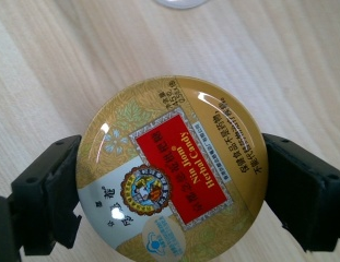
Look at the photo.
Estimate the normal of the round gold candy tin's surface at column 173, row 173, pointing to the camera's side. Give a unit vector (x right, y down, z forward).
[0.11, 0.04, -0.99]

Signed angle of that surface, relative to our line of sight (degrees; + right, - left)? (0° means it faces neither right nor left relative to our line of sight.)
7

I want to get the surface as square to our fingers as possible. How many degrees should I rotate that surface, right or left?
Turn it left by 1 degree.

